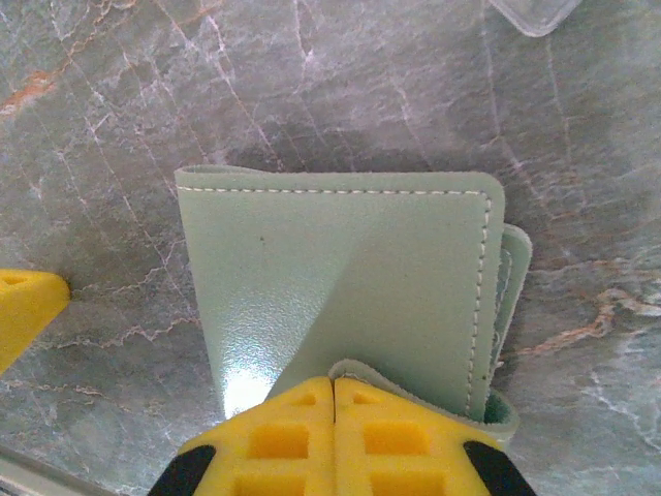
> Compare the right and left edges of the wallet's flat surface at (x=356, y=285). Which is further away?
the left edge
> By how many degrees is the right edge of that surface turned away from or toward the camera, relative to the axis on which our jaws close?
17° toward the camera
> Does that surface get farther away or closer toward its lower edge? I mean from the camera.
farther away
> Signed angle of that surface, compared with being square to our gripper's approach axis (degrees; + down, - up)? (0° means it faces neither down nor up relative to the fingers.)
-3
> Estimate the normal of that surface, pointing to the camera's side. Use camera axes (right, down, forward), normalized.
(-0.31, 0.38, -0.87)
